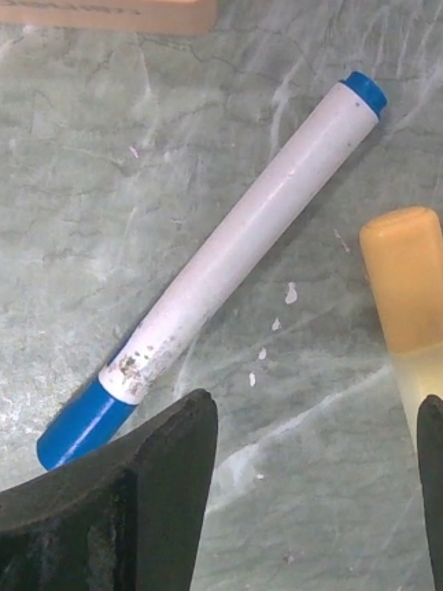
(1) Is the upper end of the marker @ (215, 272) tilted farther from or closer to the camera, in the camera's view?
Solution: closer to the camera
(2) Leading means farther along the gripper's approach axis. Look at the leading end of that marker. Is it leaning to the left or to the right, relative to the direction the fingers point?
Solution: to the right
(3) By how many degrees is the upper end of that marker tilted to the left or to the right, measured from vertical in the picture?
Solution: to the right by 39°
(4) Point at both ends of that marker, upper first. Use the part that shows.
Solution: (372, 80) and (52, 472)
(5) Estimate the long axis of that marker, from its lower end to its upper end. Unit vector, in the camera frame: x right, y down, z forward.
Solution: [0.62, -0.77, -0.17]
